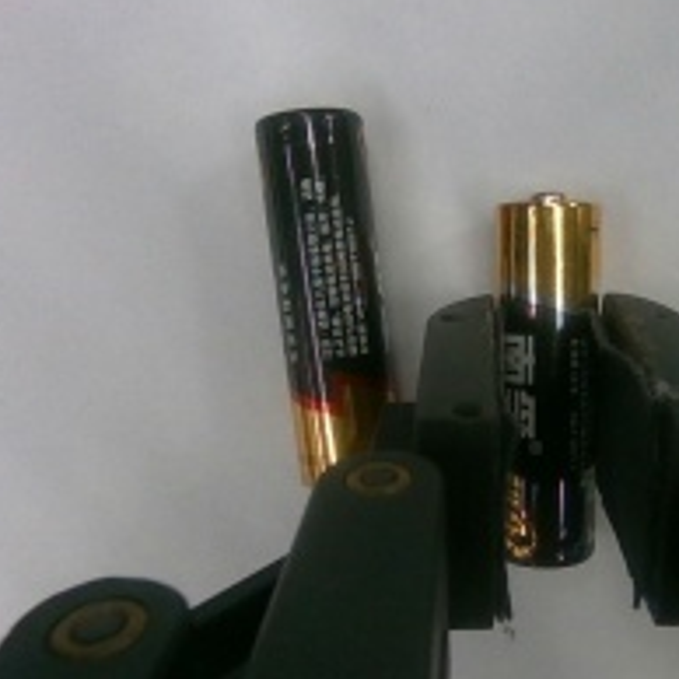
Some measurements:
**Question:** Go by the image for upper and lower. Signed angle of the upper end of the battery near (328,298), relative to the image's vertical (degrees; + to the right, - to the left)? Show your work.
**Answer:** Ends: upper (308,109); lower (348,477)
Result: -6

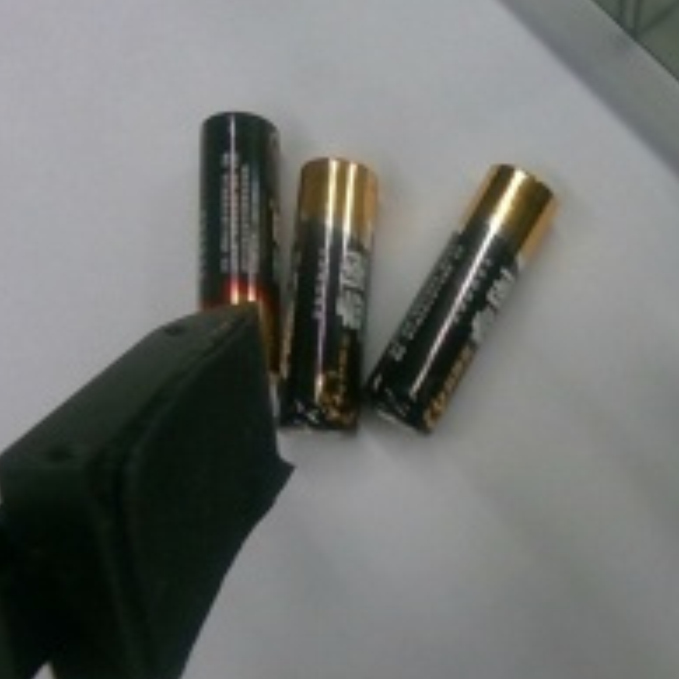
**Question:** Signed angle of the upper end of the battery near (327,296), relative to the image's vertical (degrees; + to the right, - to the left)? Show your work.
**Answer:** Ends: upper (342,160); lower (312,430)
Result: 6

